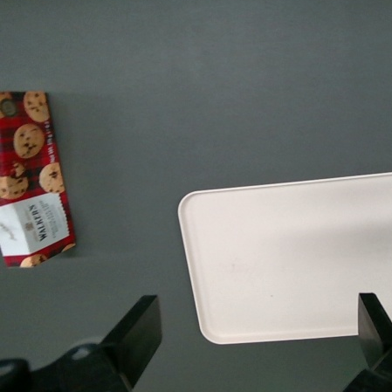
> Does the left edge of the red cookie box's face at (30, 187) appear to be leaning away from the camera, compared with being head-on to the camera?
No.
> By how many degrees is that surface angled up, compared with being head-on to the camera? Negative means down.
4
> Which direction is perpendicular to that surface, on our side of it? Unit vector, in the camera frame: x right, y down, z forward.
(0.90, -0.05, -0.43)
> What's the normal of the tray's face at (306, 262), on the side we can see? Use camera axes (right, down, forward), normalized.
(-0.28, 0.26, -0.92)
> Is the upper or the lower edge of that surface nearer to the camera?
Upper.
